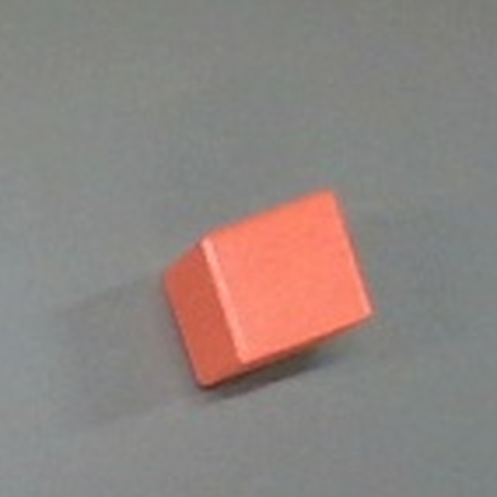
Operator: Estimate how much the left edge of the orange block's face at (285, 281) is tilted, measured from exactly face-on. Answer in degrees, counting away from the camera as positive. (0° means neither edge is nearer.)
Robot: -21
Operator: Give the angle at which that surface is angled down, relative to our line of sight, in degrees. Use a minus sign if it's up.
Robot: -12
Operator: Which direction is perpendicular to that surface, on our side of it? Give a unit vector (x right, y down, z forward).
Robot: x=0.33, y=-0.21, z=-0.92
